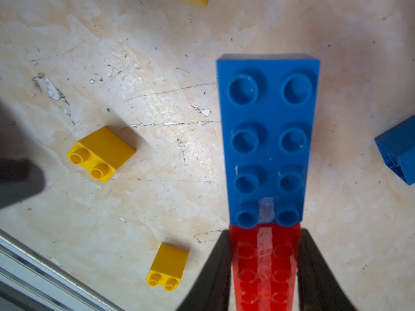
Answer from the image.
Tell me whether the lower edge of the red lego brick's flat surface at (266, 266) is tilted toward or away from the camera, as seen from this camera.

away

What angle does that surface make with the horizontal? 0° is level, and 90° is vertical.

4 degrees

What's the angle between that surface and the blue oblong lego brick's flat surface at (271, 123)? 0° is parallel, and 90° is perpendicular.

3 degrees

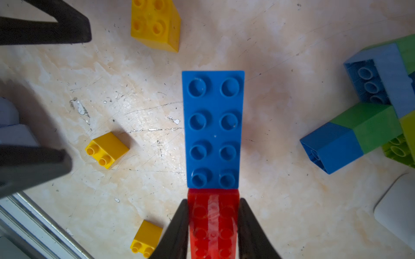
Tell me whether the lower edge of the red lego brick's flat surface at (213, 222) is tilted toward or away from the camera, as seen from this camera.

away

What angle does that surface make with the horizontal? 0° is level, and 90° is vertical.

1 degree

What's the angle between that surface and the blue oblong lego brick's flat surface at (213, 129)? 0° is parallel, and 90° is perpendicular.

1 degree

